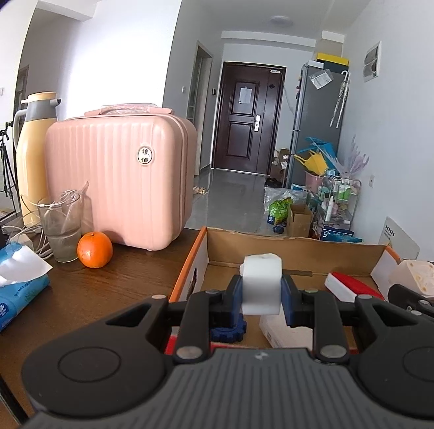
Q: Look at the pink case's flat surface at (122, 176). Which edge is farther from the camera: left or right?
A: Left
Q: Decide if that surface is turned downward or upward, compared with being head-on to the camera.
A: Down
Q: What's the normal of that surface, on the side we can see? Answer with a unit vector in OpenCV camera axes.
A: x=-0.17, y=0.37, z=-0.91
